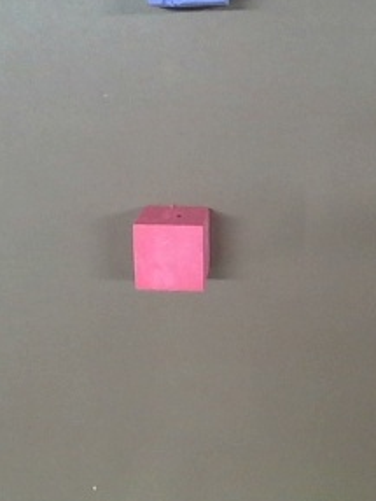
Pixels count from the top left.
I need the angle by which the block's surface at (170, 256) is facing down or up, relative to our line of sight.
19° down.
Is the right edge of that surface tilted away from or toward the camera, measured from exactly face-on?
Toward the camera.
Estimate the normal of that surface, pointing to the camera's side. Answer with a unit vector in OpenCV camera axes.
x=-0.12, y=0.32, z=-0.94
